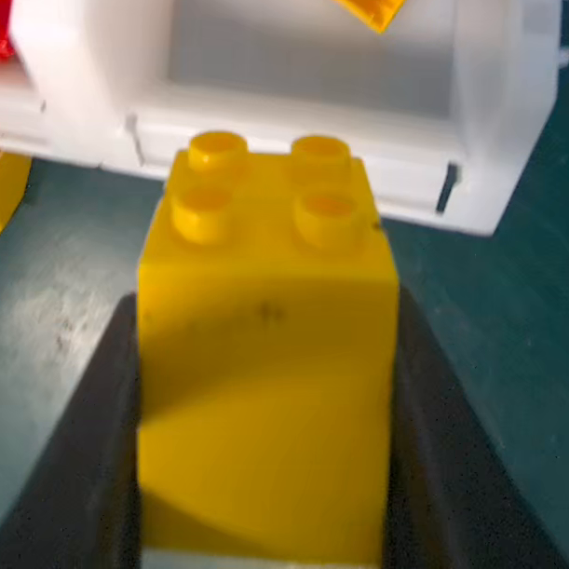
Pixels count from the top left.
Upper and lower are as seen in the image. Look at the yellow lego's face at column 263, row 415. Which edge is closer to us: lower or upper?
the upper edge
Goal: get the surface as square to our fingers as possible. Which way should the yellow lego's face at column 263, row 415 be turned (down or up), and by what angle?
turn it down by 24°
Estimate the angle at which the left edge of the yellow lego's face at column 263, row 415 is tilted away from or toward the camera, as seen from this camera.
toward the camera by 2°
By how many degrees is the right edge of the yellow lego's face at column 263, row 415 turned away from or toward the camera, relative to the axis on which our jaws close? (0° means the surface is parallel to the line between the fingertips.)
toward the camera by 1°
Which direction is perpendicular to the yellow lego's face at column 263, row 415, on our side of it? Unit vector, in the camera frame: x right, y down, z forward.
(0.06, 0.46, -0.88)
